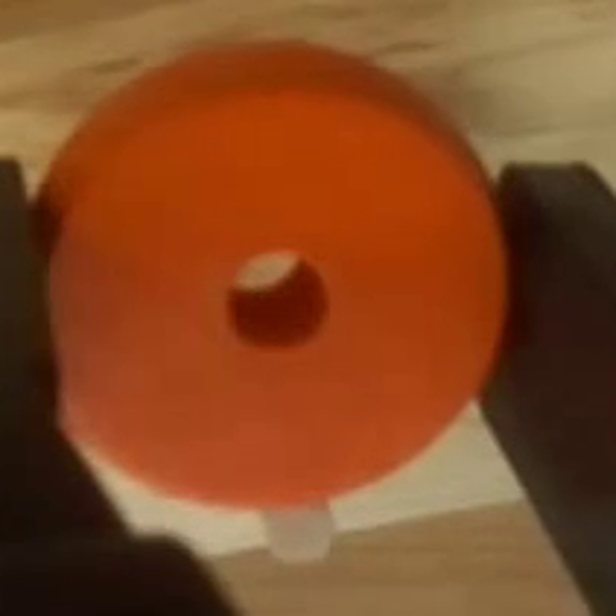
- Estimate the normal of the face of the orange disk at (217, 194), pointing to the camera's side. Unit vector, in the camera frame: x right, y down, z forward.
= [0.20, 0.27, -0.94]
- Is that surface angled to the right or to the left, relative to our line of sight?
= Right
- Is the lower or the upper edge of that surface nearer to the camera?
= Upper
